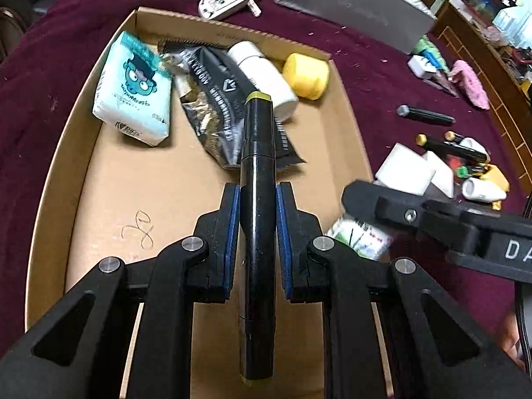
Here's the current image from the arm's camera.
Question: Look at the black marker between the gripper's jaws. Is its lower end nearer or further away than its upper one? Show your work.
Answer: Ends: lower (256, 381); upper (258, 91)
Axis, upper to lower (right, down, forward): (0.01, 0.97, -0.25)
Result: nearer

